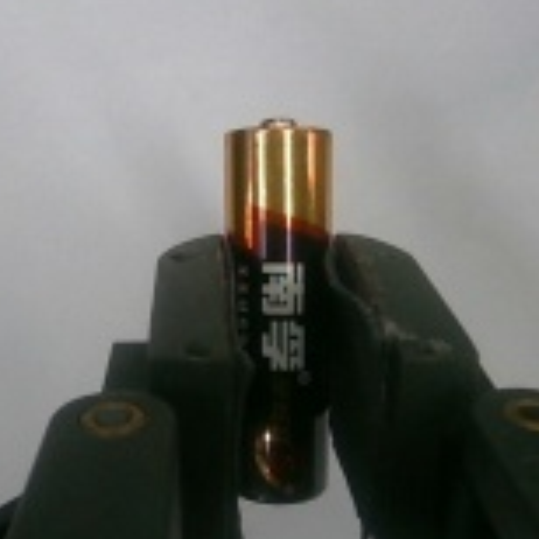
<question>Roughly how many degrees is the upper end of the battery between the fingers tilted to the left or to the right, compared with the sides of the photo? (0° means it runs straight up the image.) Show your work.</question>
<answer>Ends: upper column 279, row 120; lower column 289, row 502
Result: left by 1 deg</answer>
